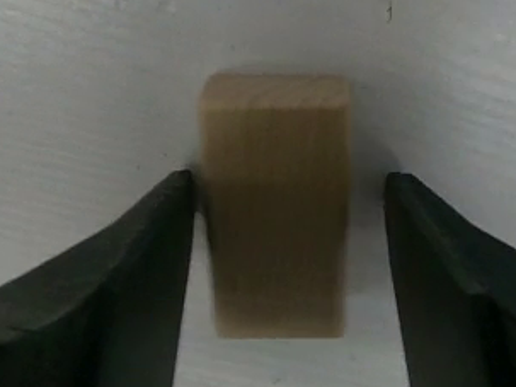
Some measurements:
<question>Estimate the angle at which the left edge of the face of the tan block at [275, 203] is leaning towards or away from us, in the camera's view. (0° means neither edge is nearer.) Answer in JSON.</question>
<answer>{"direction": "away", "degrees": 8}</answer>
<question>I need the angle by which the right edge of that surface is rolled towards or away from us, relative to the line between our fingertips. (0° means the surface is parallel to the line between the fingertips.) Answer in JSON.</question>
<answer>{"direction": "towards", "degrees": 4}</answer>
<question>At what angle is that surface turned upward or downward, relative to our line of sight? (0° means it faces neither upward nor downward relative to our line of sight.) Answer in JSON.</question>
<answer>{"direction": "down", "degrees": 32}</answer>
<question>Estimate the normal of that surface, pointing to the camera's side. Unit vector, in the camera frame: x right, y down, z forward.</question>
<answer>[-0.14, 0.52, -0.85]</answer>
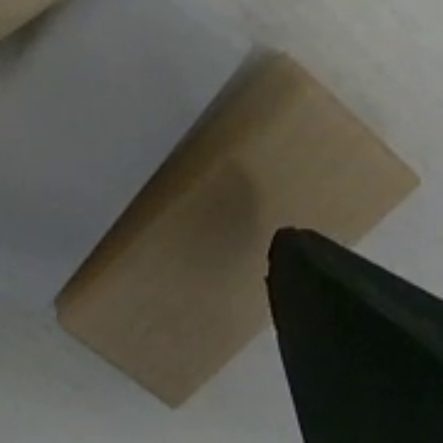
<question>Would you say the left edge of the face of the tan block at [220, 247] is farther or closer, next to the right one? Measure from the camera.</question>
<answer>closer</answer>
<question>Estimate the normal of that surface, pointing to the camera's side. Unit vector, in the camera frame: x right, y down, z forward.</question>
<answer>[0.23, 0.51, -0.83]</answer>
